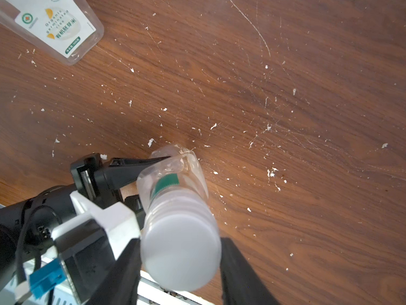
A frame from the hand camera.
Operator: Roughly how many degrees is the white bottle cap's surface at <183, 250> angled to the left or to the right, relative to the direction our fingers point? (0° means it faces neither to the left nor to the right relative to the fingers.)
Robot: 1 degree left
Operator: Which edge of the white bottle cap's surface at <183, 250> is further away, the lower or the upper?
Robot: Lower
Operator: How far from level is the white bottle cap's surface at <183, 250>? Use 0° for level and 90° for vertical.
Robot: 5 degrees
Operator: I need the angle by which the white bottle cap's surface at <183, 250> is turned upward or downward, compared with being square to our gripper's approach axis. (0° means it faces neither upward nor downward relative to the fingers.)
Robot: 21 degrees up
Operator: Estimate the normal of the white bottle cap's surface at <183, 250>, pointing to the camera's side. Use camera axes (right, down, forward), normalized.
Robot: x=0.14, y=0.14, z=-0.98
